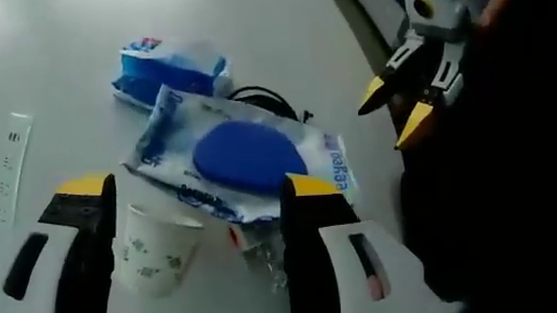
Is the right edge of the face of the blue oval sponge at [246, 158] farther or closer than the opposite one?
Farther.
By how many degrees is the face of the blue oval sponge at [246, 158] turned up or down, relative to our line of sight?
29° up.
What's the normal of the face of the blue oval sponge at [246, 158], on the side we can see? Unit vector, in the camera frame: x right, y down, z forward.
x=0.35, y=-0.49, z=-0.80
